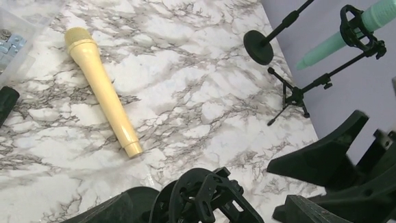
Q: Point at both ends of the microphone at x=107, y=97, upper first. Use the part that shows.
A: x=72, y=28 and x=136, y=155
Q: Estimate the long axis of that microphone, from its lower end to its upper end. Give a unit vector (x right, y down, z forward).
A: (-0.43, -0.89, 0.13)
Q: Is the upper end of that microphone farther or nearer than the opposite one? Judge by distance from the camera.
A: Farther
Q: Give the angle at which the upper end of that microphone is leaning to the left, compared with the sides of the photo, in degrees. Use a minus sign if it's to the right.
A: 27
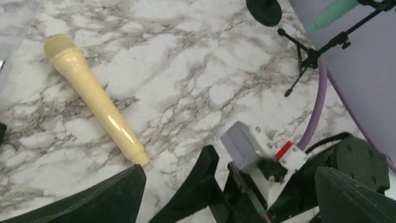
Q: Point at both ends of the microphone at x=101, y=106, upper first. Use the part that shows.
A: x=51, y=37 and x=144, y=165
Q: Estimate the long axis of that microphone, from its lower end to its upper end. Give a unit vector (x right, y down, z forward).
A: (-0.56, -0.83, 0.01)
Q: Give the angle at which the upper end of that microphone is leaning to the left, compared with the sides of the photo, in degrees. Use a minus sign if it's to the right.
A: 36
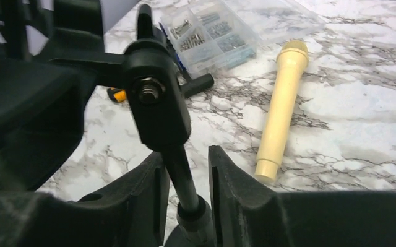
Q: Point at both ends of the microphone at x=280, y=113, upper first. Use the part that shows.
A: x=297, y=40 and x=263, y=182
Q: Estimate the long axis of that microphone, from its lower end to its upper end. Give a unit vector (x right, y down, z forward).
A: (0.35, -0.84, 0.41)
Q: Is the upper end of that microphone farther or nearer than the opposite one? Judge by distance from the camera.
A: Farther
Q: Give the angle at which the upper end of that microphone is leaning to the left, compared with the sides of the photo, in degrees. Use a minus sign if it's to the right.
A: -14
